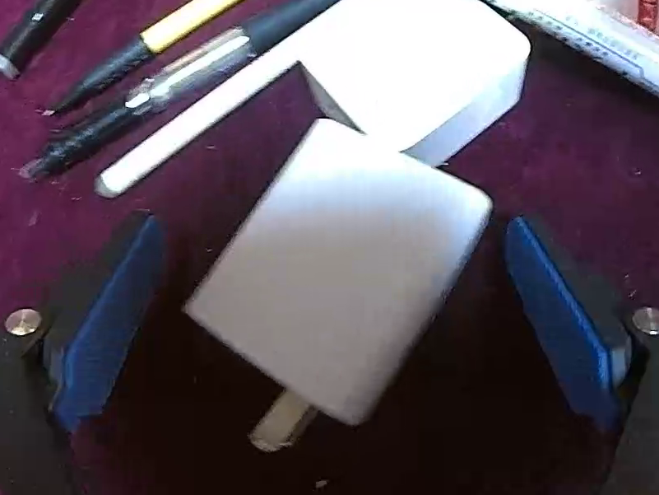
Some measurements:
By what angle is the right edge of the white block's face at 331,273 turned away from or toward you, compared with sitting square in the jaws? toward by 9°
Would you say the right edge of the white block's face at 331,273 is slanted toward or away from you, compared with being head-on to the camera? toward
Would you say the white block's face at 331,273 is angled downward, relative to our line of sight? no
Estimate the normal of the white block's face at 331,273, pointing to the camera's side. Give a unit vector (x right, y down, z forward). (-0.16, -0.25, -0.96)
